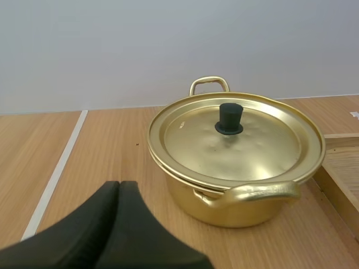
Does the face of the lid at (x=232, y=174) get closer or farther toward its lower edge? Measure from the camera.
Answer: closer
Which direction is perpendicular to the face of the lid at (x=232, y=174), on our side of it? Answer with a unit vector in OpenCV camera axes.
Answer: (-0.04, -0.82, -0.57)
